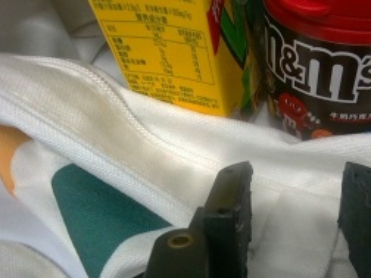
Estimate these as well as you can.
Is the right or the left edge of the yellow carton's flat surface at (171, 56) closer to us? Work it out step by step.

Normal (right, down, forward): (-0.42, 0.67, -0.61)
Result: The right edge.

